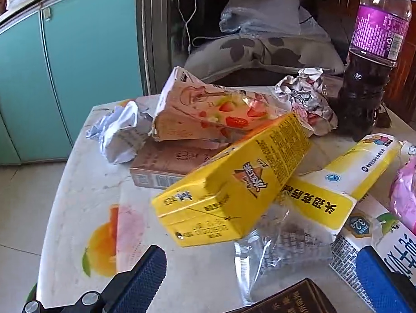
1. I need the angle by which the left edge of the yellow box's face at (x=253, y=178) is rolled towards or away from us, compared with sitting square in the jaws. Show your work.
Normal (right, down, forward): x=0.56, y=-0.37, z=-0.74
Line between the fingertips: x=0.98, y=0.00, z=-0.21
Result: towards us by 45 degrees
